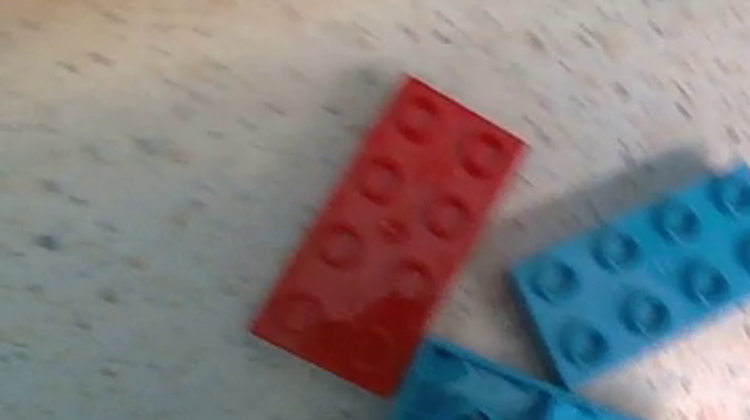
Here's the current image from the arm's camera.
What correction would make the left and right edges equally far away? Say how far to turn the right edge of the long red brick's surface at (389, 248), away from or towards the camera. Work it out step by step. Normal (right, down, forward): (-0.06, -0.17, -0.98)
Result: Turn it away from the camera by 2°
